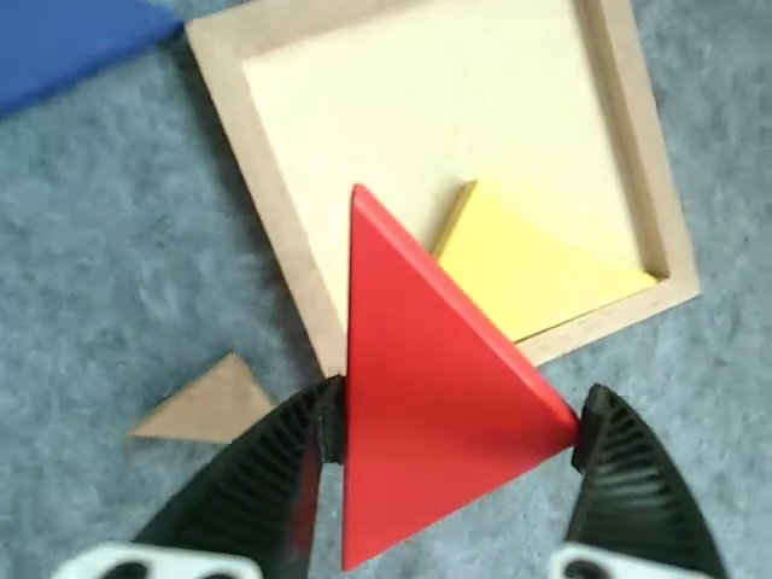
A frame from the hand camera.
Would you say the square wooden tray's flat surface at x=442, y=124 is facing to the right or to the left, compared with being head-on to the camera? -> right
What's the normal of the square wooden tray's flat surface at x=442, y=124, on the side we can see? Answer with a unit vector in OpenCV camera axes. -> (0.18, 0.12, -0.98)
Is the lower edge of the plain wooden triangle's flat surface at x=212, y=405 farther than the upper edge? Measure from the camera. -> yes
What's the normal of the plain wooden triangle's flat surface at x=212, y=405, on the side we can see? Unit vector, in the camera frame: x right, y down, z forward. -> (0.19, 0.11, -0.97)
